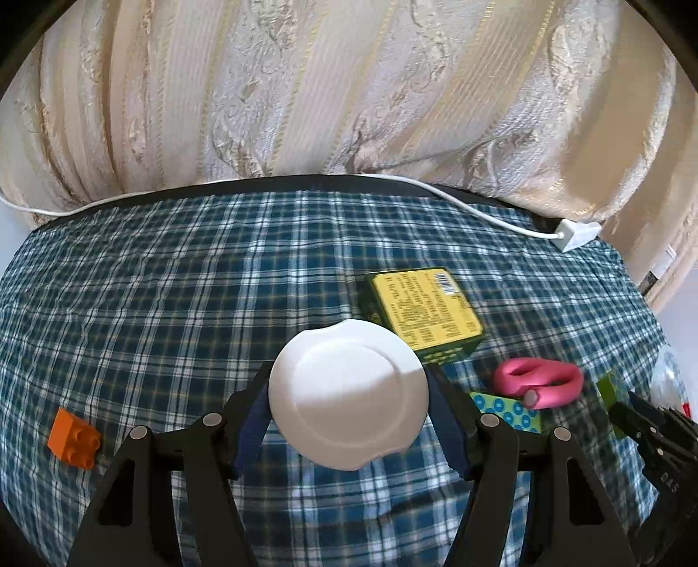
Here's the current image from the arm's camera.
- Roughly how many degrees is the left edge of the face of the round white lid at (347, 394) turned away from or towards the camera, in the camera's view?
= Towards the camera by 4 deg
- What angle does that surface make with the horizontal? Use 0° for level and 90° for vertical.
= 6 deg
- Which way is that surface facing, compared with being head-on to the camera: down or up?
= Up
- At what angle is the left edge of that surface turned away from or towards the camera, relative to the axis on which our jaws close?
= Towards the camera by 4 deg
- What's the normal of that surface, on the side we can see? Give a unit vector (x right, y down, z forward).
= (0.07, -0.61, -0.79)
